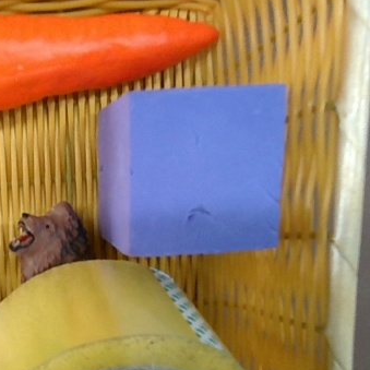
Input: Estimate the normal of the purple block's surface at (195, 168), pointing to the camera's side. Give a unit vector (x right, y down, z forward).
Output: x=0.31, y=0.03, z=-0.95
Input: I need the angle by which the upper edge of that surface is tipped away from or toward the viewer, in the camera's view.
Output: 0°.
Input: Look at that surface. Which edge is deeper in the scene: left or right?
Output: The right edge.
